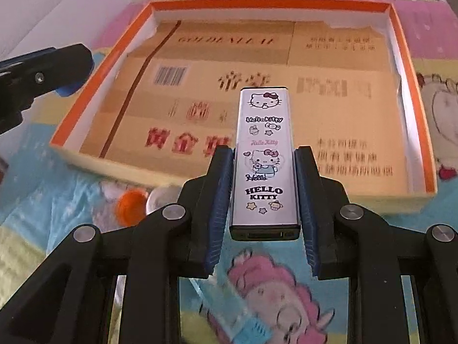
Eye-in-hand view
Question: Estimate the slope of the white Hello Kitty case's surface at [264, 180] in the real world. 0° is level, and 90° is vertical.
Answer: 2°

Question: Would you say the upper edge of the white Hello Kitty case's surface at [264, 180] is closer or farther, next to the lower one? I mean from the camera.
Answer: farther

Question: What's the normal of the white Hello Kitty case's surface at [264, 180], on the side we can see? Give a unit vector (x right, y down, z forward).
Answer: [-0.18, -0.45, -0.88]

